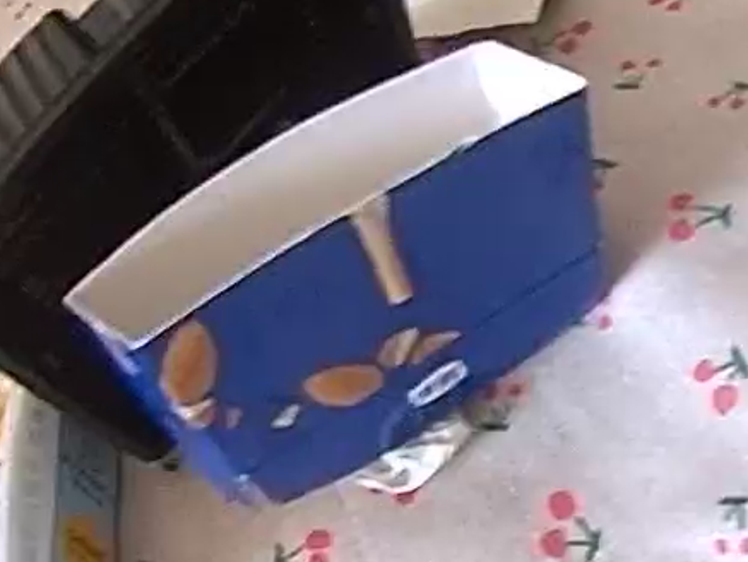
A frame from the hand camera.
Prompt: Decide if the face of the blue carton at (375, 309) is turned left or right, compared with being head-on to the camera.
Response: Right

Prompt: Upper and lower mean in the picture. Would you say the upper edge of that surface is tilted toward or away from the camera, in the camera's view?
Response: Toward

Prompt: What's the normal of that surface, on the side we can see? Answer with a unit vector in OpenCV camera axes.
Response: x=0.39, y=0.66, z=-0.64

